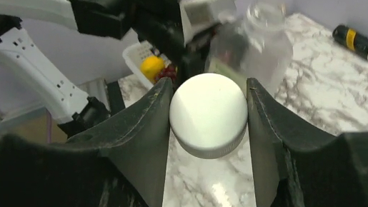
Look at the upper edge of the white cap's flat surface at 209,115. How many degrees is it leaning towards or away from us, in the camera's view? 18 degrees away
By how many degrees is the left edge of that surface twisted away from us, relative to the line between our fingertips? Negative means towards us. -1
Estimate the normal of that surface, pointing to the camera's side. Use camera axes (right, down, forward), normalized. (-0.11, -0.36, -0.93)
